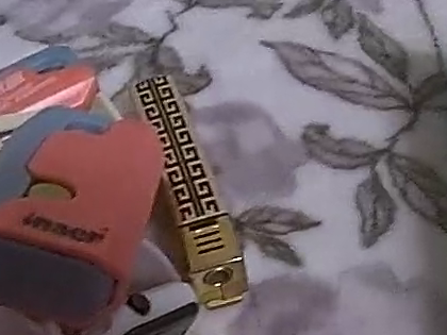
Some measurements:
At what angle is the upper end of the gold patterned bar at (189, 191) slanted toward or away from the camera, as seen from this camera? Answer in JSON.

{"direction": "away", "degrees": 40}

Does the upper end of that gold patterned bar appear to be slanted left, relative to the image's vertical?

Yes.

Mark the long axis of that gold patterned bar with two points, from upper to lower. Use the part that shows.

(152, 75) and (222, 308)

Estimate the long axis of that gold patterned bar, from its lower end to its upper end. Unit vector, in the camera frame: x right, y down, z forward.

x=-0.24, y=-0.73, z=0.63

